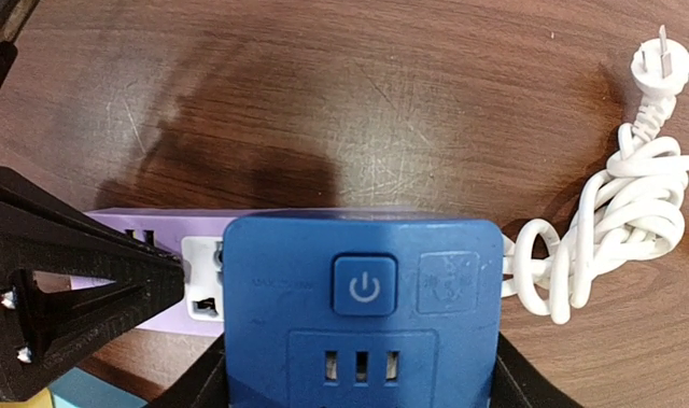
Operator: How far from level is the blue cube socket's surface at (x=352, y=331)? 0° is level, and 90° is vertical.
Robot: 4°.
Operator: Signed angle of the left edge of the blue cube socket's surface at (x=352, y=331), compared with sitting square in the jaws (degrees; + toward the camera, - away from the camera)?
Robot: 1
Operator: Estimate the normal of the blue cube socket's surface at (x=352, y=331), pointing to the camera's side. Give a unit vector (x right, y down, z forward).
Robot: x=-0.02, y=0.01, z=-1.00
